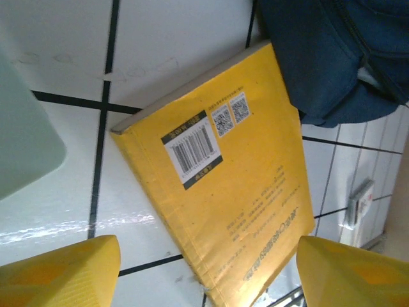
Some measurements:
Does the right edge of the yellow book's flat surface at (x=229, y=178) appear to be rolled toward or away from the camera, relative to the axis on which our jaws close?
Away from the camera
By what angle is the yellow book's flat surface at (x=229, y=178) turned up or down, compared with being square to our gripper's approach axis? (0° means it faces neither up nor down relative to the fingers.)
11 degrees up
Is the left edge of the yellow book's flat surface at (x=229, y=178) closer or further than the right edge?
Closer
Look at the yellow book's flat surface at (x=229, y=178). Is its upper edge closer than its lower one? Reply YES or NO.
YES
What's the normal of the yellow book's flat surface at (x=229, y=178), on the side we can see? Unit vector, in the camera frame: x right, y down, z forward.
x=0.62, y=0.20, z=-0.76
